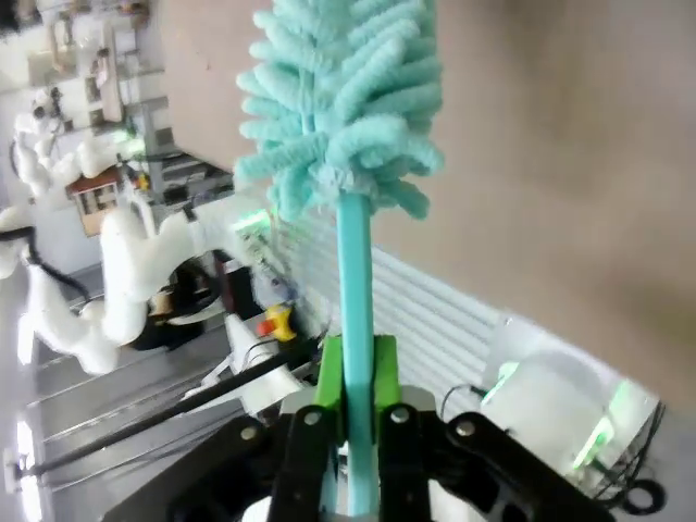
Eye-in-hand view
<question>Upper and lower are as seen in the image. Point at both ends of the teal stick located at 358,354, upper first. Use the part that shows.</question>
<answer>353,193 and 362,515</answer>
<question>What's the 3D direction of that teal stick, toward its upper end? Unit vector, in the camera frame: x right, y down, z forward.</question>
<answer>x=-0.03, y=-1.00, z=-0.09</answer>
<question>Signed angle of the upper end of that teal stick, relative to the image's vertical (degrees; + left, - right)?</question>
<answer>2</answer>
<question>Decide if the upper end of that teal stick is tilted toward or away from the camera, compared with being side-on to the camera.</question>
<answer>Toward the camera.</answer>
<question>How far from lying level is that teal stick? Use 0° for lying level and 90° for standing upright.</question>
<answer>15°.</answer>
